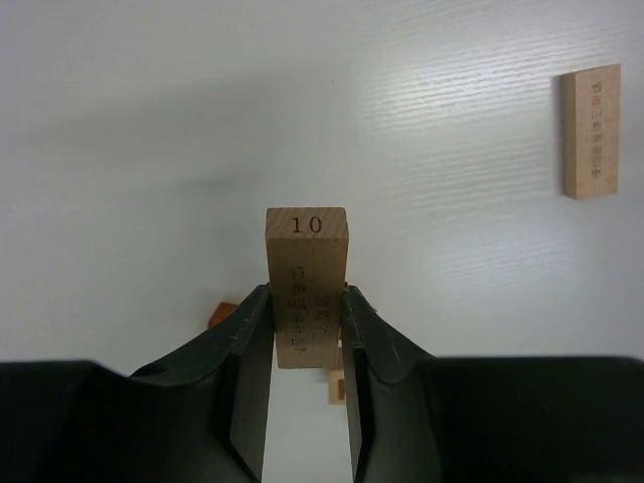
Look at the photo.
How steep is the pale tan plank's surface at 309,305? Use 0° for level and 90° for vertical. 24°
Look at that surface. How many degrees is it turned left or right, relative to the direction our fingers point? Right by 2°
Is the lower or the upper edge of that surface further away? The lower edge
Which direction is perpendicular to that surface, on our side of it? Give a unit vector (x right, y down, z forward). x=0.03, y=0.68, z=-0.73
